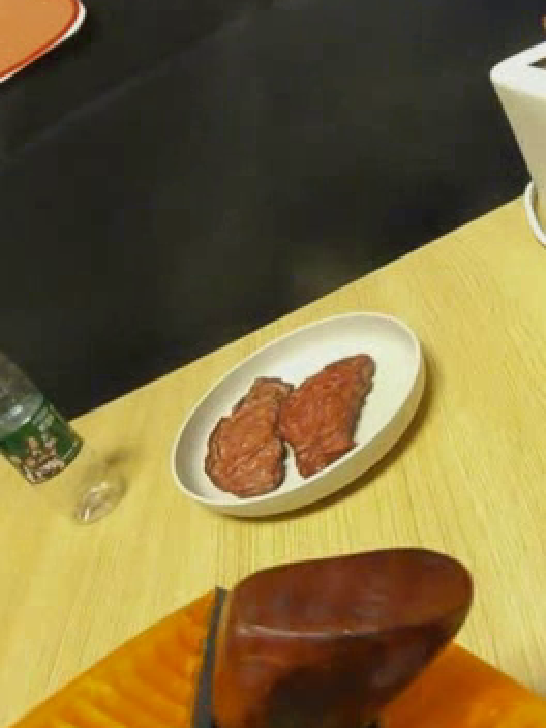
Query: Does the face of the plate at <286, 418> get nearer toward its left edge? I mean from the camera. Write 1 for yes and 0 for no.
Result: 0
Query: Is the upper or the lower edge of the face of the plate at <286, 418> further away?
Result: the upper edge
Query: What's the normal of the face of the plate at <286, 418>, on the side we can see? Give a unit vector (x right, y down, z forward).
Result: [-0.52, -0.72, -0.46]
